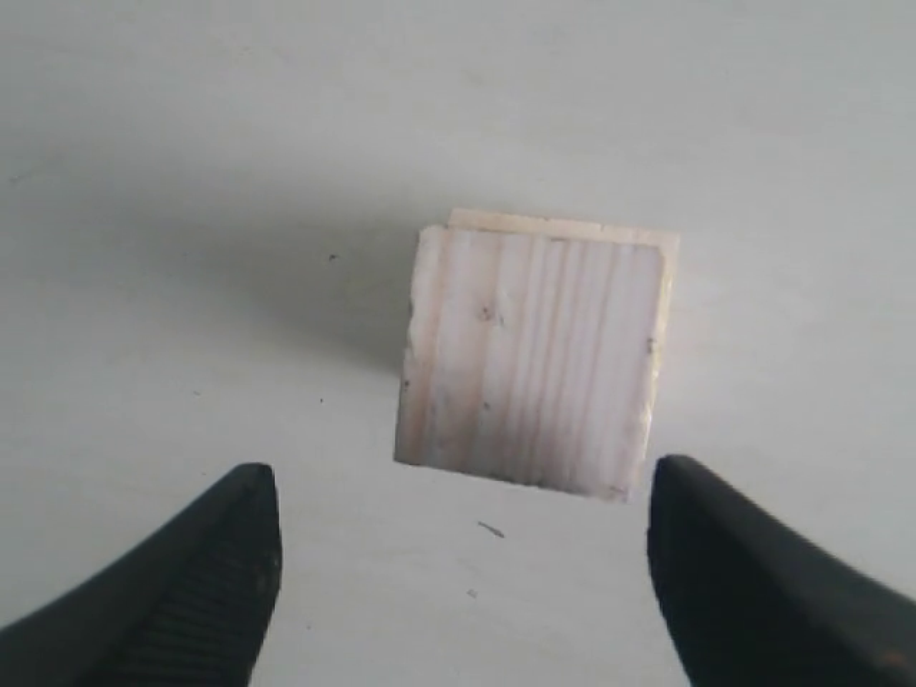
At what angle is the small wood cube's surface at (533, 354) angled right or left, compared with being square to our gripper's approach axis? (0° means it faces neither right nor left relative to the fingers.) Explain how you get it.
Normal (right, down, forward): [-0.19, 0.08, -0.98]
Fingers: [-0.01, -0.38, 0.92]
Result: left by 13 degrees
